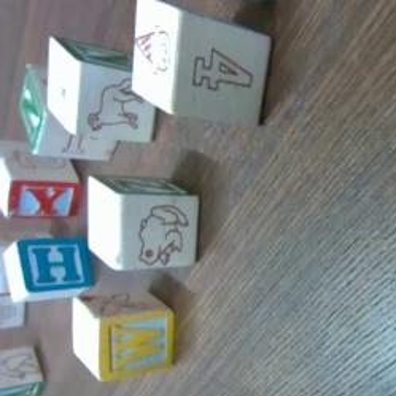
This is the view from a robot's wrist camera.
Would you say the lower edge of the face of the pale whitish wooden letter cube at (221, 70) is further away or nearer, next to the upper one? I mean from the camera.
Further away

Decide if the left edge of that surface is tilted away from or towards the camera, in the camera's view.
Towards

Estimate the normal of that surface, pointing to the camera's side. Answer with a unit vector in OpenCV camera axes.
(0.33, 0.31, -0.89)

